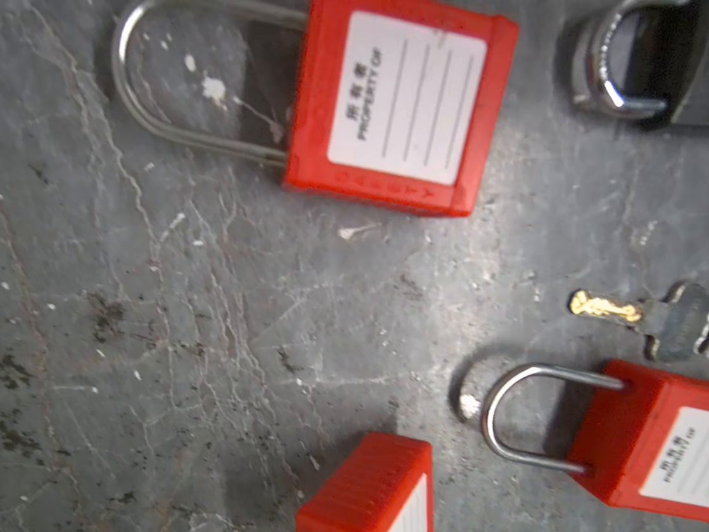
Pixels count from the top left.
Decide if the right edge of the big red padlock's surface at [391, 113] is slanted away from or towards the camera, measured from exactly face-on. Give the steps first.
Normal (right, down, forward): (0.24, 0.09, -0.97)
Result: Away.
